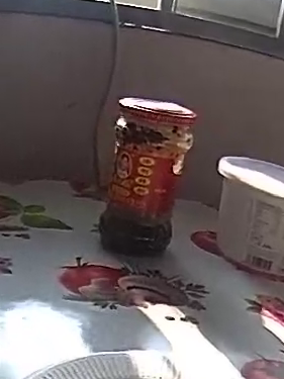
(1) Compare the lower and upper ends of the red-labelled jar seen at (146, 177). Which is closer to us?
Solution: The upper end.
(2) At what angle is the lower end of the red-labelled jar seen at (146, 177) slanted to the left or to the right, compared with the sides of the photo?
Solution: To the left by 10 degrees.
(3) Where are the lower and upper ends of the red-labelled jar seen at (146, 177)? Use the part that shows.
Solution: (132, 256) and (160, 99)
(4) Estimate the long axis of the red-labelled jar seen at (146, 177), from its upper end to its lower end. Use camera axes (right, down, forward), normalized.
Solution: [-0.17, 0.94, 0.28]
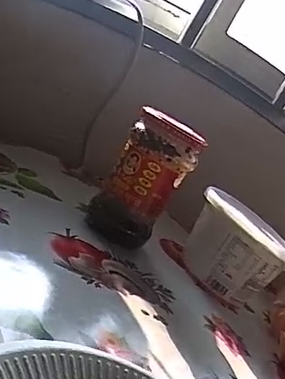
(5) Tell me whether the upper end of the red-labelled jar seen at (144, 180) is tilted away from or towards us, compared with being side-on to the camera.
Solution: Towards us.
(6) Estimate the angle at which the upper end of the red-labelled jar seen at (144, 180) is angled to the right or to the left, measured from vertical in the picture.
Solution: To the right by 31 degrees.
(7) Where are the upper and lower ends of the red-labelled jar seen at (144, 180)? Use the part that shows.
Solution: (179, 121) and (108, 239)
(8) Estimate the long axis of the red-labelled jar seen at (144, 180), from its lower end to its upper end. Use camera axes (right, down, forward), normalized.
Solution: [0.51, -0.83, -0.22]
